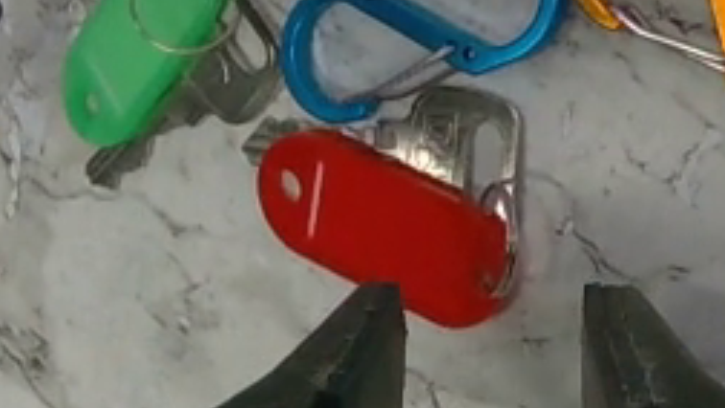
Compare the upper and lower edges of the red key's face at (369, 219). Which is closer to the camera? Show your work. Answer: Normal (right, down, forward): [-0.61, 0.15, -0.78]
Result: the upper edge
